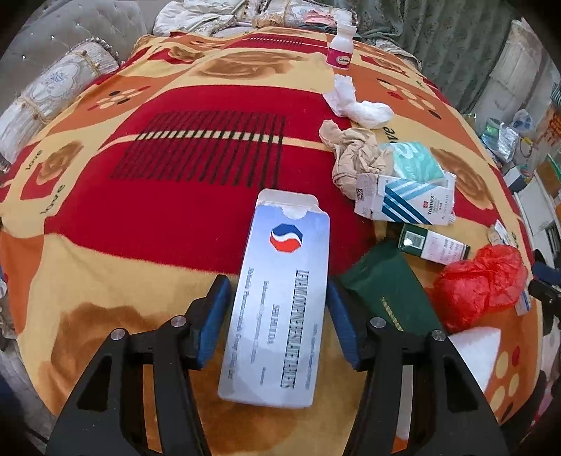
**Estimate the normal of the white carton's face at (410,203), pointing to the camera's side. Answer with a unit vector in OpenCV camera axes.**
x=-0.01, y=0.25, z=-0.97

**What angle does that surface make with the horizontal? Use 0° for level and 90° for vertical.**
44 degrees

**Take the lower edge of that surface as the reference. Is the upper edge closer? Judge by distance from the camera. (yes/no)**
yes

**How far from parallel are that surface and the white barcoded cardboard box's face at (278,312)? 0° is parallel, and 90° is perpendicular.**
45 degrees

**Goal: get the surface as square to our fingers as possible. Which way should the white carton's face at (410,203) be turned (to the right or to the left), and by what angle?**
turn it 2 degrees to the right

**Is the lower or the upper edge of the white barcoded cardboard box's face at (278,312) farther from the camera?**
the upper edge

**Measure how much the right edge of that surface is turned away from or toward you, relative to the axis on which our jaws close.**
4 degrees away from me

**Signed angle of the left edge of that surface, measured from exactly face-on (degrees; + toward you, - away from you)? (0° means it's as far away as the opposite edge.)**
5

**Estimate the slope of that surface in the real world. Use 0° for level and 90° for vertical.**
1 degree

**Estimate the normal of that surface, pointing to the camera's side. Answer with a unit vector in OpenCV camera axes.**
x=0.10, y=-0.51, z=-0.86

